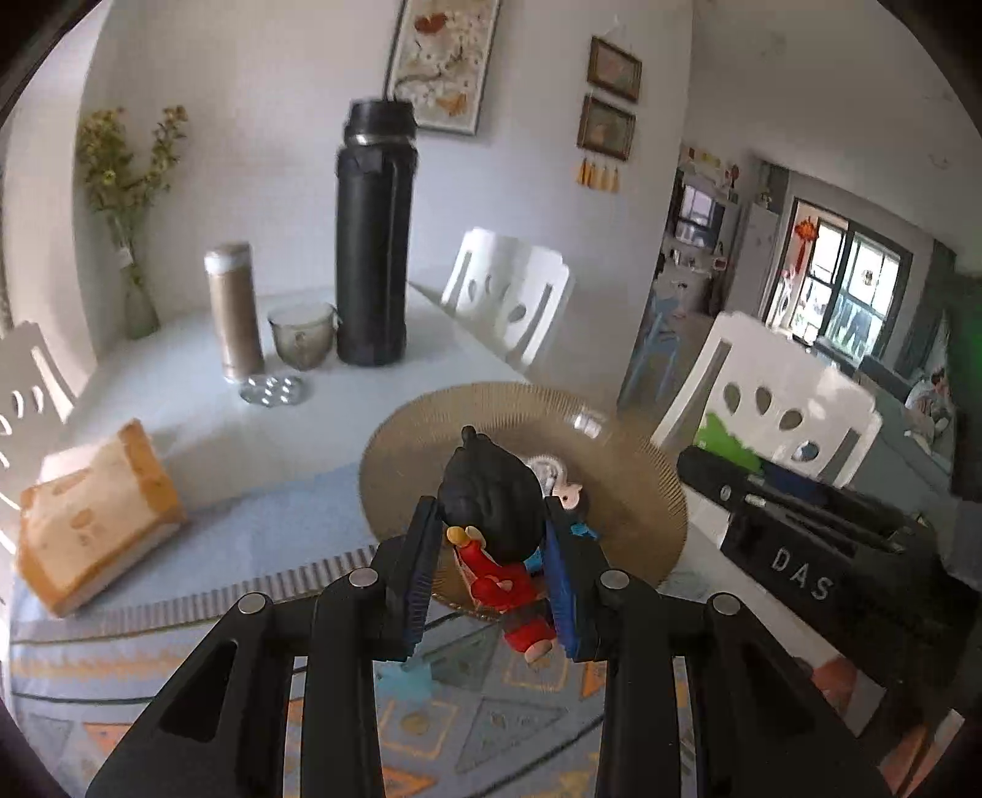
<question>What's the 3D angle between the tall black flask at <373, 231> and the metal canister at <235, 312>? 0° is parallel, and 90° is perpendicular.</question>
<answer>2°</answer>
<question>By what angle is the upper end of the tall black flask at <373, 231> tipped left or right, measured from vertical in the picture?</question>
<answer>right by 1°</answer>
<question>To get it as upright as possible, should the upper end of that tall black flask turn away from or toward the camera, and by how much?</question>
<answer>turn it toward the camera by 2°</answer>
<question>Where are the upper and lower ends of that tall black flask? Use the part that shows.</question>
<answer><381, 99> and <375, 365></answer>
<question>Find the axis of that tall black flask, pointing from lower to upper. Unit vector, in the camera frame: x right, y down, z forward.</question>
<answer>(0.10, -0.86, -0.50)</answer>
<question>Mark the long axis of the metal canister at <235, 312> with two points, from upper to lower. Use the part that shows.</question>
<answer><227, 243> and <247, 380></answer>
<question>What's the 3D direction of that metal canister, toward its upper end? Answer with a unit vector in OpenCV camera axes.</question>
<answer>(0.12, -0.84, -0.53)</answer>
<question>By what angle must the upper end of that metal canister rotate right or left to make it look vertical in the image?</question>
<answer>turn it right by 8°</answer>
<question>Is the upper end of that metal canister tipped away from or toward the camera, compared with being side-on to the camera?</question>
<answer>toward the camera</answer>
